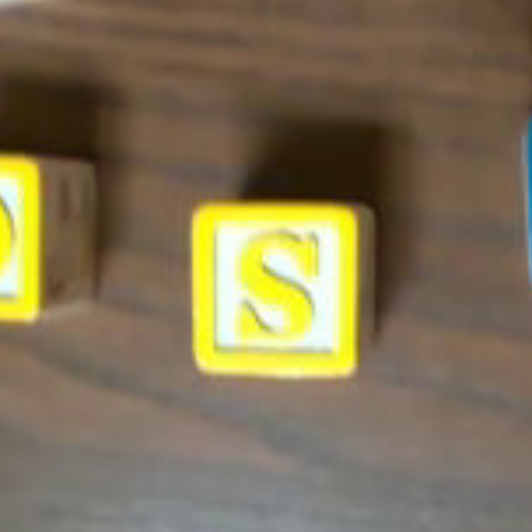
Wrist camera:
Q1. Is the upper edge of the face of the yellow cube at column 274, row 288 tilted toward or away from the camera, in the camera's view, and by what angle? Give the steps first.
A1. Normal (right, down, forward): x=-0.20, y=0.04, z=-0.98
Result: toward by 4 degrees

